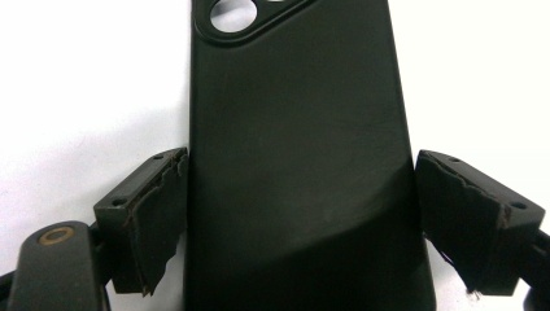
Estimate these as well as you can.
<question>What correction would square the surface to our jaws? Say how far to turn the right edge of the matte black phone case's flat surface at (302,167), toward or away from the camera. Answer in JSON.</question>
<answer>{"turn": "away", "degrees": 3}</answer>
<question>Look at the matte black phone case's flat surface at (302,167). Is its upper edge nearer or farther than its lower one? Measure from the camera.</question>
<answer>farther</answer>
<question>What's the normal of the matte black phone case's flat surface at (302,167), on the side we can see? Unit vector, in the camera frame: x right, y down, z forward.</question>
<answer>x=-0.05, y=-0.21, z=-0.98</answer>
